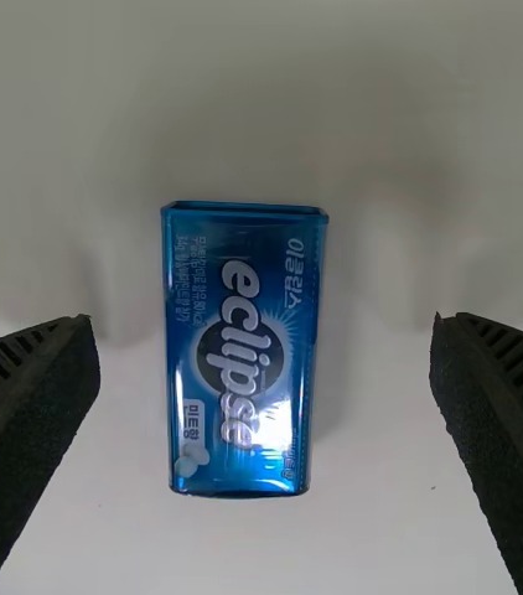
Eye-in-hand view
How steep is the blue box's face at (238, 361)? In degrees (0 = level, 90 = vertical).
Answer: 4 degrees.
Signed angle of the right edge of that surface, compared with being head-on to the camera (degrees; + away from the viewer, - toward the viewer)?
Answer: -3
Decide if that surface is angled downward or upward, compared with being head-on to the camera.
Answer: Downward.
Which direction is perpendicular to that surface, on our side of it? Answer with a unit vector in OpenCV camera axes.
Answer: (-0.01, 0.25, -0.97)
